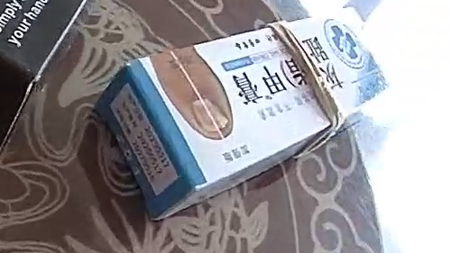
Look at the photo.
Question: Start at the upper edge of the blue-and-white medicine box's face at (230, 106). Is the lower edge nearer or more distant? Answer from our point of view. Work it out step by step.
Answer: Normal (right, down, forward): [0.56, -0.49, -0.66]
Result: nearer

